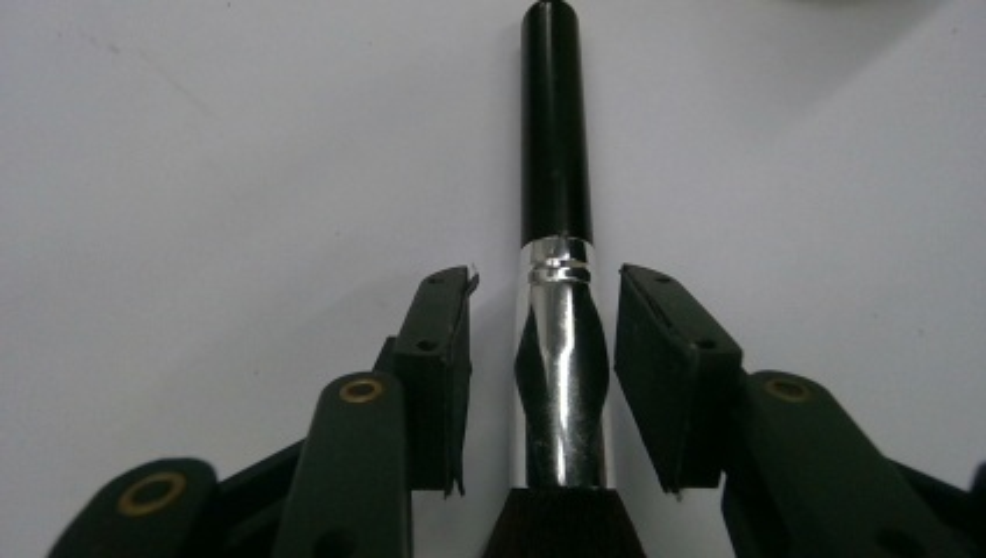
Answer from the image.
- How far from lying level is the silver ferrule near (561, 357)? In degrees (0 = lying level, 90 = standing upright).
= 3°
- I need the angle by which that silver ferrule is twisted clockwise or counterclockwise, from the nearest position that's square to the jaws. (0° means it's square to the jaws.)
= 0°
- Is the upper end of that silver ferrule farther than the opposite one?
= Yep
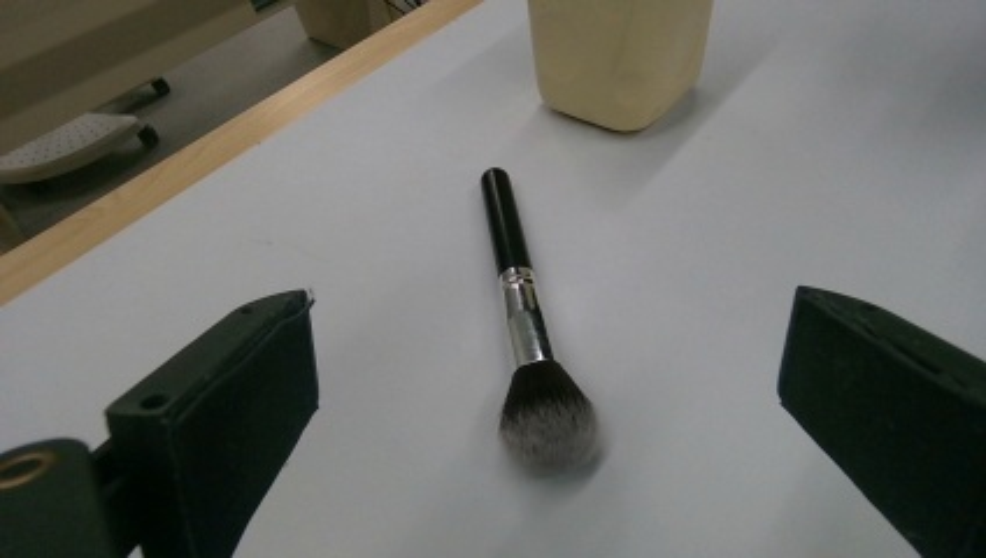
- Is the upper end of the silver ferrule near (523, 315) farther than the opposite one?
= Yep
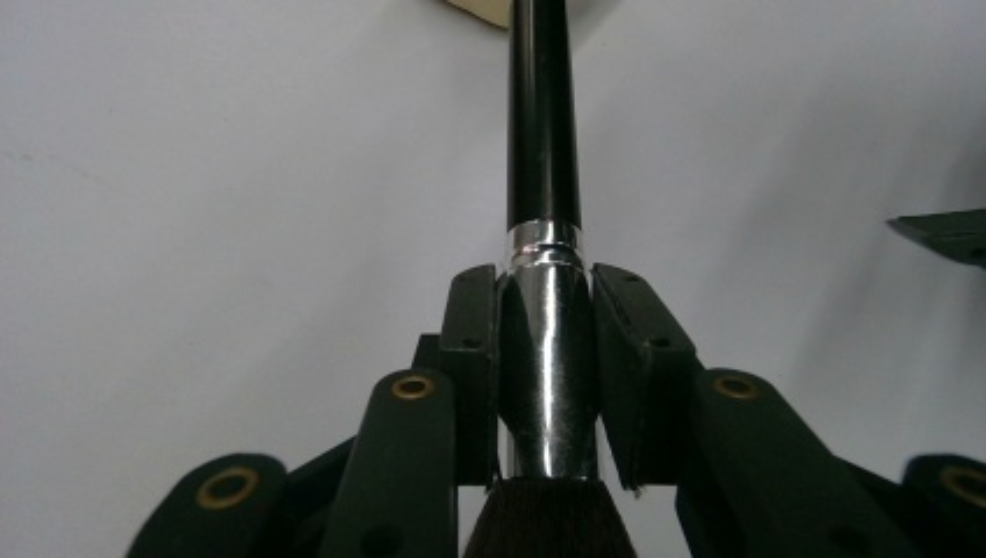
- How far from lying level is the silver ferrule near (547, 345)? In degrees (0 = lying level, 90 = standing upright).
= 6°
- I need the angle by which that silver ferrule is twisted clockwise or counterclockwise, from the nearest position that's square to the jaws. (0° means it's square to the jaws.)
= Counterclockwise by 2°
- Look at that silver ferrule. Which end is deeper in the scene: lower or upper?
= The upper end
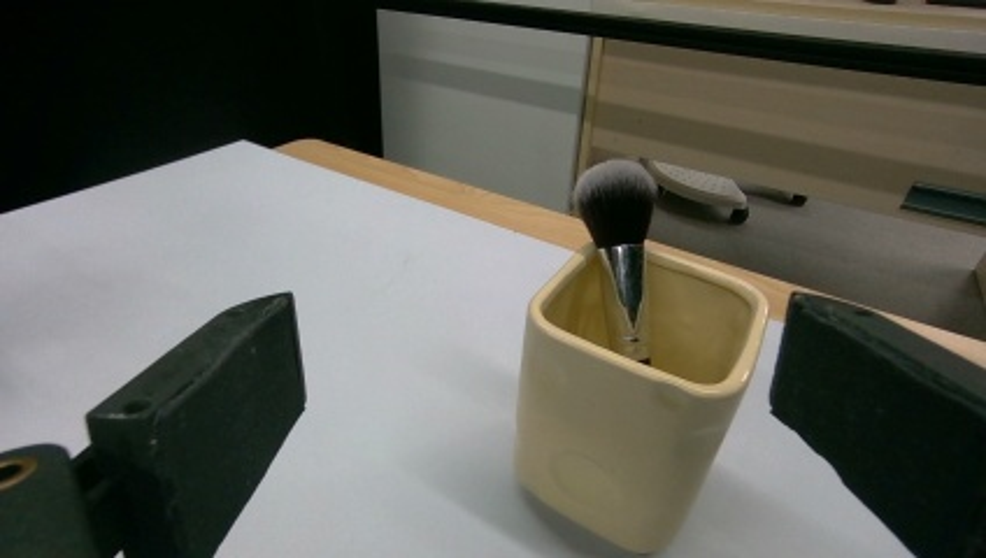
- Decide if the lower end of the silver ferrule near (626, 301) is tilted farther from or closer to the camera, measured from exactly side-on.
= Farther from the camera
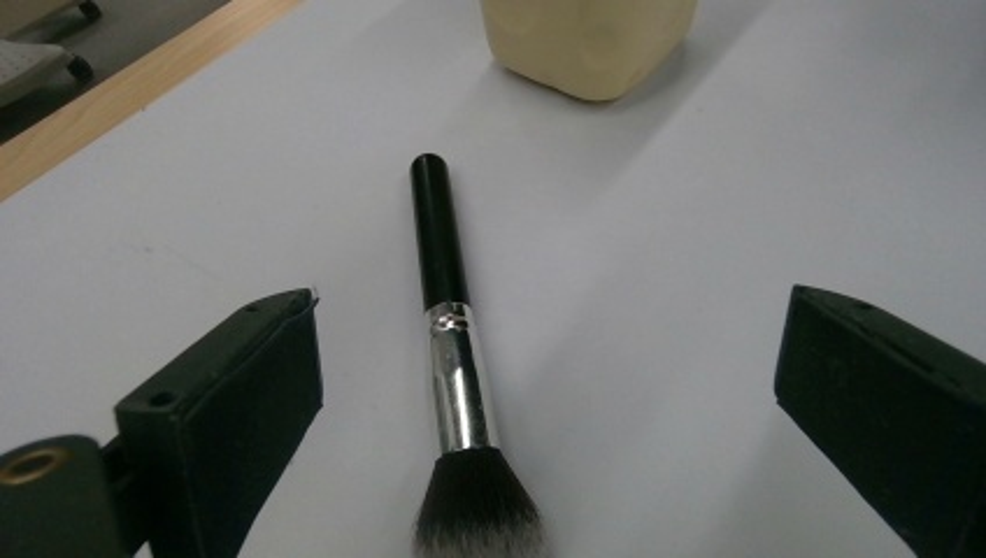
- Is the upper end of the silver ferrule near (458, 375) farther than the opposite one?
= Yep
